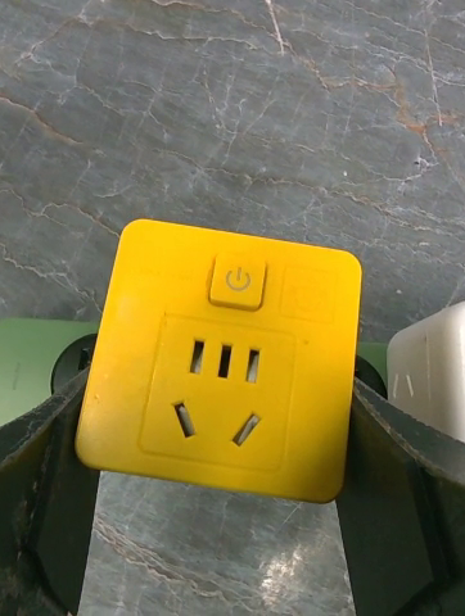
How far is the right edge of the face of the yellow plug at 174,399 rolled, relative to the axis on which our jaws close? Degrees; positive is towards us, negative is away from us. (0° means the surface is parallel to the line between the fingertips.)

-2

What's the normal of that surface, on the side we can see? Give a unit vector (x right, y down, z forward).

(0.06, -0.31, -0.95)

